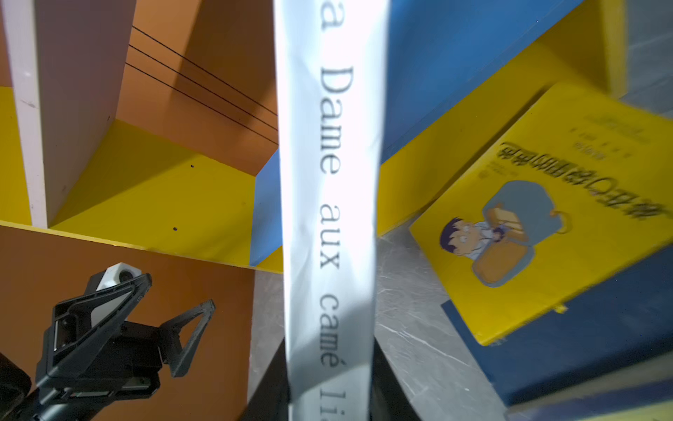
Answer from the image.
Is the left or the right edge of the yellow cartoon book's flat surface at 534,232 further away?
Left.
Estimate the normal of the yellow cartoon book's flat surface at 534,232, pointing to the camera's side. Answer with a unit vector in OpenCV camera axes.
[-0.76, -0.35, -0.56]
